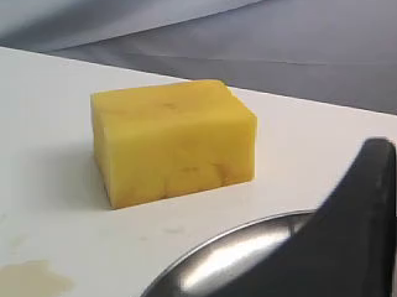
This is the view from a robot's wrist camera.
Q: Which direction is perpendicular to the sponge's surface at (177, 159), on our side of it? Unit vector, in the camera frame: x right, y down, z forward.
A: x=0.30, y=0.42, z=-0.86
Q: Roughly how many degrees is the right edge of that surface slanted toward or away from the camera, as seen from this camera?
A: 18° away
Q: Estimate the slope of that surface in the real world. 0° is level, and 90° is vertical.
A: 88°
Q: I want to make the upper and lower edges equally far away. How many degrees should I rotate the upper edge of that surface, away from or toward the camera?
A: turn it 27° away from the camera
